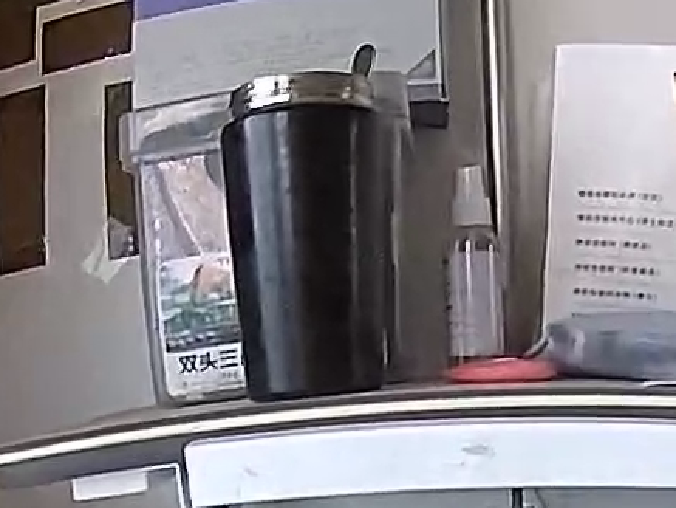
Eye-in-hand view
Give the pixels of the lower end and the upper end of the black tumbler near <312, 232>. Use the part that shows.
<317, 396> and <312, 72>
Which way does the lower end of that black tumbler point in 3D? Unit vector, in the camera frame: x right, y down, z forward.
[0.04, 1.00, -0.08]
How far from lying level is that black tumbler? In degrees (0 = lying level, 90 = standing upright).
88°.
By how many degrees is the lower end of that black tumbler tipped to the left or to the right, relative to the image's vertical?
1° right.
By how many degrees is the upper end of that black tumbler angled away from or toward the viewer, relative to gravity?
1° toward.
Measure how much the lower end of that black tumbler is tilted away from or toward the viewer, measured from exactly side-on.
6° toward.
